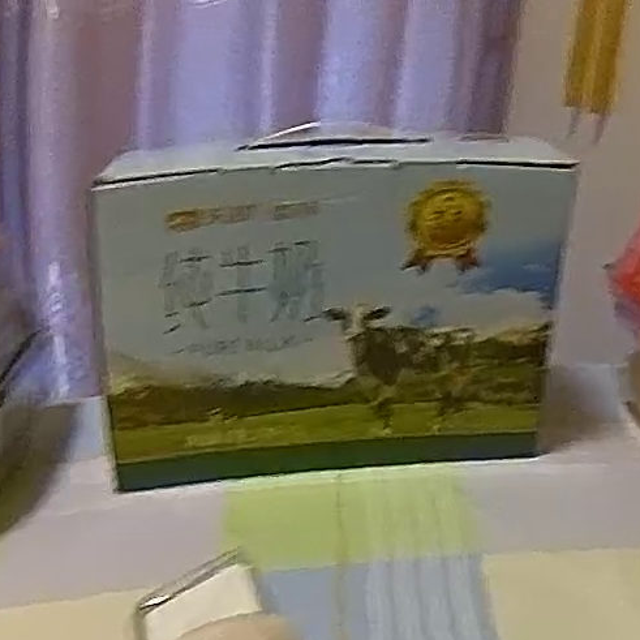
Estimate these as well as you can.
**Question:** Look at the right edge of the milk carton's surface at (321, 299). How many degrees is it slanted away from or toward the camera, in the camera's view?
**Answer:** 3° away from the camera.

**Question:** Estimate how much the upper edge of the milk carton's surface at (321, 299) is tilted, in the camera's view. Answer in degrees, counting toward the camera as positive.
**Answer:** 17

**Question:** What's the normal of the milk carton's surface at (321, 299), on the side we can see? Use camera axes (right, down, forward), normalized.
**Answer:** (0.06, 0.31, -0.95)

